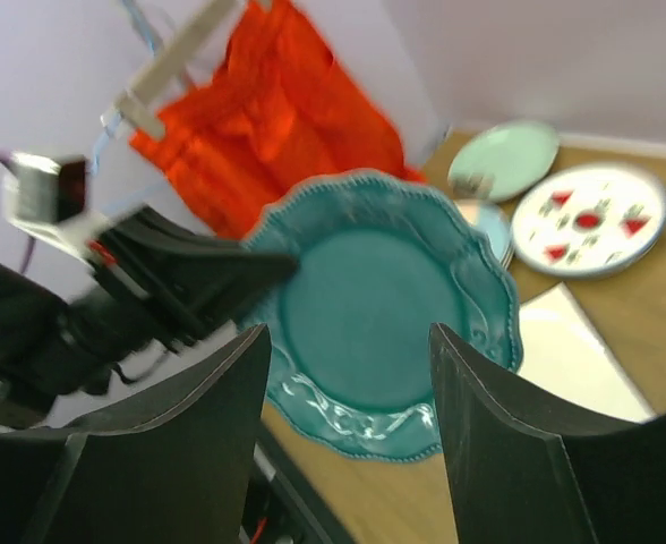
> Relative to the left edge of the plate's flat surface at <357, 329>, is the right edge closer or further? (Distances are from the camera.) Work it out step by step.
Normal (right, down, forward): [-0.36, 0.18, -0.92]
Result: closer
